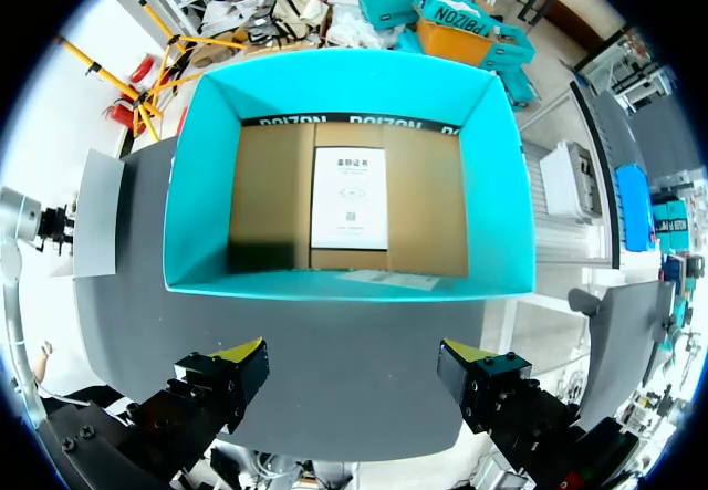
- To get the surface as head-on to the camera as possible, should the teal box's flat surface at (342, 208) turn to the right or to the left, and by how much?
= turn it right by 3°
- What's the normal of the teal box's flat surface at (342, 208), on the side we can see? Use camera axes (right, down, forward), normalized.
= [-0.01, -0.05, -1.00]
